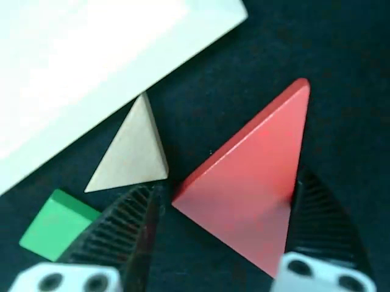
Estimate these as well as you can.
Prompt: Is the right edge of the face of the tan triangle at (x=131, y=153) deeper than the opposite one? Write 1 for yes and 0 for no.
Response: 0

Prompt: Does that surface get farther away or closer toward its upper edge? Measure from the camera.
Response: closer

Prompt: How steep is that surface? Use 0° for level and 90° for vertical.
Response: 4 degrees

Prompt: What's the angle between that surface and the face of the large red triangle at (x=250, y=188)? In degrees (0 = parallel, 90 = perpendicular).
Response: 5 degrees

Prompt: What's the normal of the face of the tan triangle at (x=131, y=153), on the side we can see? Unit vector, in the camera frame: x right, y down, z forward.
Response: x=-0.10, y=0.47, z=-0.88

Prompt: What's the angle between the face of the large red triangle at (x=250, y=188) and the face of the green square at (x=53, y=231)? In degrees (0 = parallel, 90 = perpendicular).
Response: 2 degrees

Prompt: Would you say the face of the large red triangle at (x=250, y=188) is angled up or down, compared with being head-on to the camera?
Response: down

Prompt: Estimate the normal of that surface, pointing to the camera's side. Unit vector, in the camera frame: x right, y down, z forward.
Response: x=-0.02, y=0.49, z=-0.87

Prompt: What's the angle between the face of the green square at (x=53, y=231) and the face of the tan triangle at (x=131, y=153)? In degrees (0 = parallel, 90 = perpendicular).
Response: 5 degrees

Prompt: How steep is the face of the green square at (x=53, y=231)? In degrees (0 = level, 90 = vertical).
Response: 2 degrees

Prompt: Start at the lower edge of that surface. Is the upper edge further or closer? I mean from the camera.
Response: closer

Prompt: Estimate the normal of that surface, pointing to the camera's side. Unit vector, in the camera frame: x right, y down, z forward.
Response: x=-0.02, y=0.46, z=-0.89

